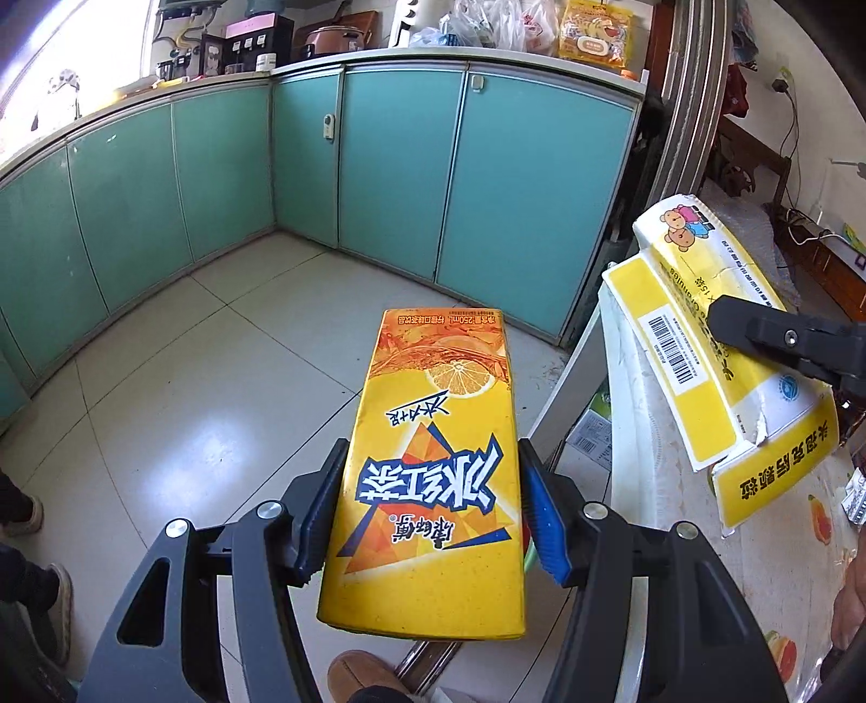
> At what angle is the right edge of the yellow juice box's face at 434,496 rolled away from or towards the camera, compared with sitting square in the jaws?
towards the camera by 4°
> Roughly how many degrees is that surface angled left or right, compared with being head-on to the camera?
left by 3°
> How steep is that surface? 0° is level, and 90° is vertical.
10°
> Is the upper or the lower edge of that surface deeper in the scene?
the upper edge
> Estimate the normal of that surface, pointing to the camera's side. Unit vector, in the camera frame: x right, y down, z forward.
(-0.05, -0.75, -0.66)
